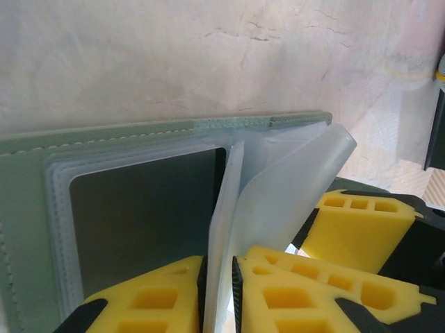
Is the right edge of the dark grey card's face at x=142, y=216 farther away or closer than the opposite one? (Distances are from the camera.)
Farther away
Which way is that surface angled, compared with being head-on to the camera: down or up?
Down
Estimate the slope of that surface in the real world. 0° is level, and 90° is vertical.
4°
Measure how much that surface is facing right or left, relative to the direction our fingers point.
Right by 41°
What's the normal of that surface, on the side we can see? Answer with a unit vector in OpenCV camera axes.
x=0.67, y=0.26, z=-0.70
